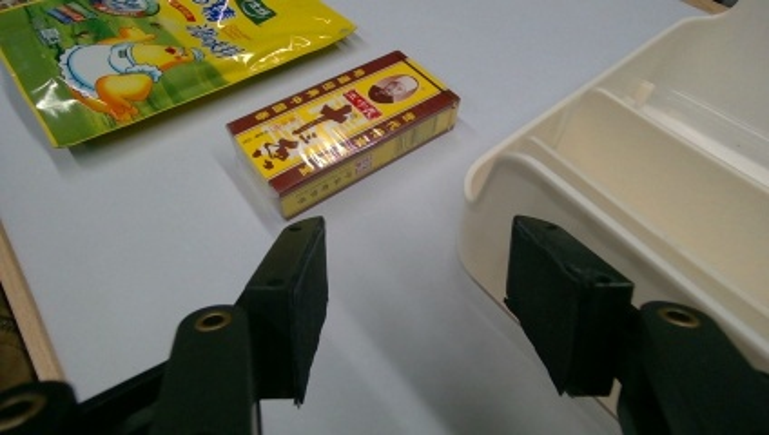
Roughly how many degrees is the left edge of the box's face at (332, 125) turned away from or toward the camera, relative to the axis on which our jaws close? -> 2 degrees toward
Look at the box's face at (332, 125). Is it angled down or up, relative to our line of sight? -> up
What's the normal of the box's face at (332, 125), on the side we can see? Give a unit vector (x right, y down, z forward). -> x=0.04, y=-0.55, z=-0.83
